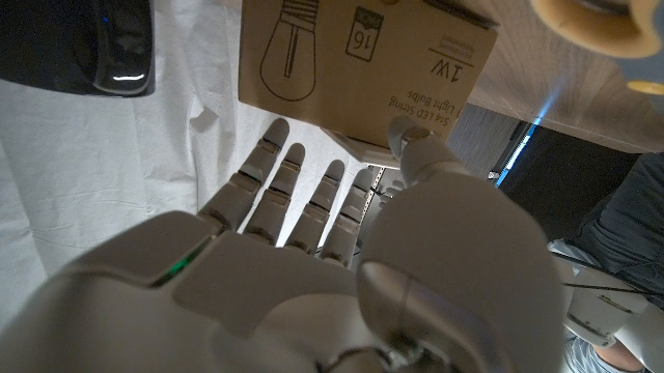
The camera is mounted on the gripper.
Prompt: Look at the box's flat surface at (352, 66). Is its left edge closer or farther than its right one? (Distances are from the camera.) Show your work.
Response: Normal (right, down, forward): [0.08, 0.42, -0.90]
Result: closer

